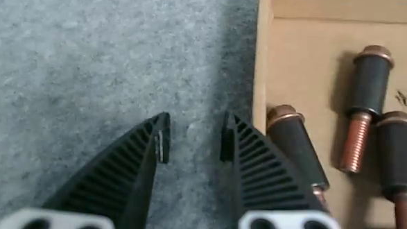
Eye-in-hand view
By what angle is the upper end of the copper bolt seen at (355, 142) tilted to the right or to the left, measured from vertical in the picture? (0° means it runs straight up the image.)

right by 14°

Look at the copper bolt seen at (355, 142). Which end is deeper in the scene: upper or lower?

upper

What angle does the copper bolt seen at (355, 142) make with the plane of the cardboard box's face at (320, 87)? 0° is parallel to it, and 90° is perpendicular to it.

5°

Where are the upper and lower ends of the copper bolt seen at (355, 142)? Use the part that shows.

(363, 111) and (348, 173)

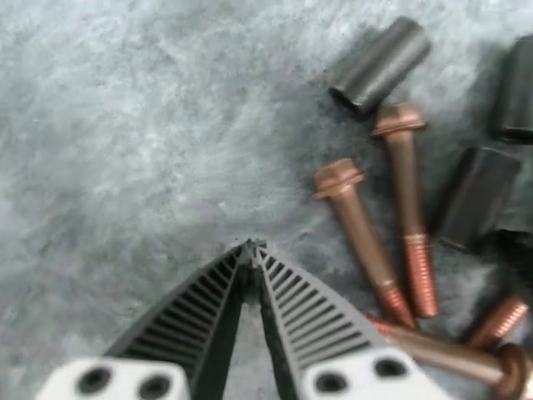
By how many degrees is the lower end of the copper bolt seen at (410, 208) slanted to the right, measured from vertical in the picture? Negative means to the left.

9

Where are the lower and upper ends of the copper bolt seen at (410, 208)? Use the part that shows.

(427, 316) and (394, 103)

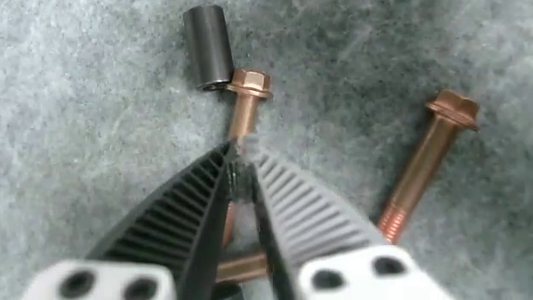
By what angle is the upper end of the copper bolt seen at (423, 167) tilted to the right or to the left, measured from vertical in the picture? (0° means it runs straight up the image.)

right by 30°

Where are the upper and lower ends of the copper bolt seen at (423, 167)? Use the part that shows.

(464, 96) and (382, 236)

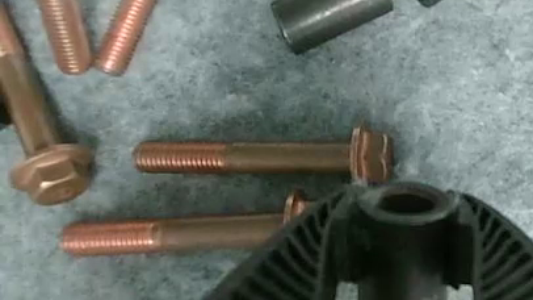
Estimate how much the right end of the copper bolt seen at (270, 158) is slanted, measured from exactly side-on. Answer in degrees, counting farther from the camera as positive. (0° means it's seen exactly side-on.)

-21

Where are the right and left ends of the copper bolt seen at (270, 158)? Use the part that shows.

(391, 155) and (134, 161)

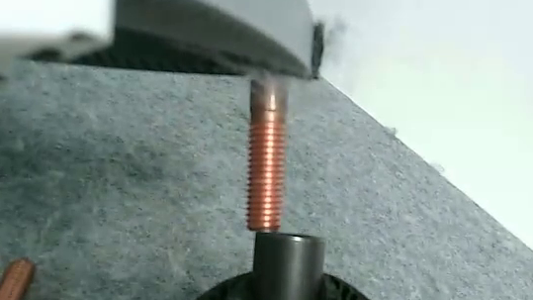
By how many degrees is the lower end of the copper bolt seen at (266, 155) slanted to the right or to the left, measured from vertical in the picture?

left by 3°

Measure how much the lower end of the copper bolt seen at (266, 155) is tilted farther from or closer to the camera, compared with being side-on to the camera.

closer by 1°

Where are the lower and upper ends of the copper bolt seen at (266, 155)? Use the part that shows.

(263, 230) and (270, 76)

